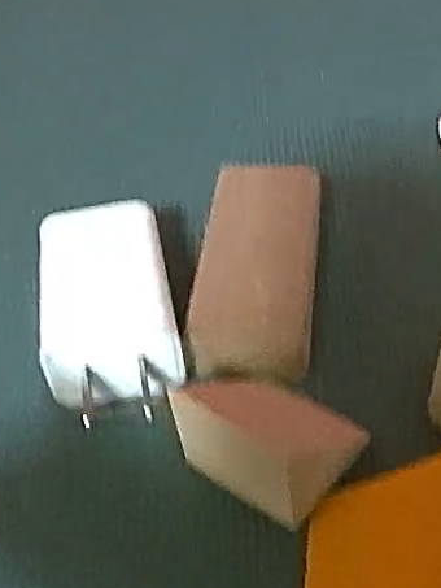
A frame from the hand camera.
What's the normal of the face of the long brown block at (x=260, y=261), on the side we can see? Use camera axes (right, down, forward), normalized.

[-0.04, -0.65, -0.76]

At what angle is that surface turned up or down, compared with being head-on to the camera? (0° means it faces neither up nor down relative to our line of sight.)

Up by 43°

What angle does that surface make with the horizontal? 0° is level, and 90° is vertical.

1°

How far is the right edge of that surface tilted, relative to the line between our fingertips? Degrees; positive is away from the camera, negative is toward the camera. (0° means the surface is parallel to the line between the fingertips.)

-4

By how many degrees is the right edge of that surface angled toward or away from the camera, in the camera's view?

Toward the camera by 1°

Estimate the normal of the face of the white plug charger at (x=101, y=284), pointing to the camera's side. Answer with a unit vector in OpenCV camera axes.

[-0.05, -0.65, -0.76]

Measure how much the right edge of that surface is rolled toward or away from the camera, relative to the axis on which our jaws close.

Toward the camera by 4°

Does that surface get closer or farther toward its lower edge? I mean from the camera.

Closer

